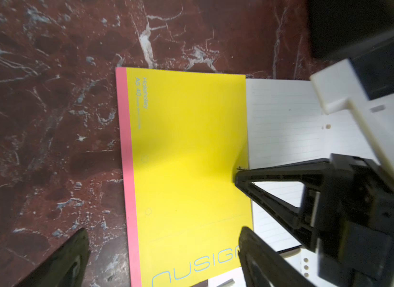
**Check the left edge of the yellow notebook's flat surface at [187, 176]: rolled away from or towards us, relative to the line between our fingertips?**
towards

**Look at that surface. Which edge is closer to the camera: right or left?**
left

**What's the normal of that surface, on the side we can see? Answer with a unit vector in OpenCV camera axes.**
x=0.50, y=-0.01, z=-0.87

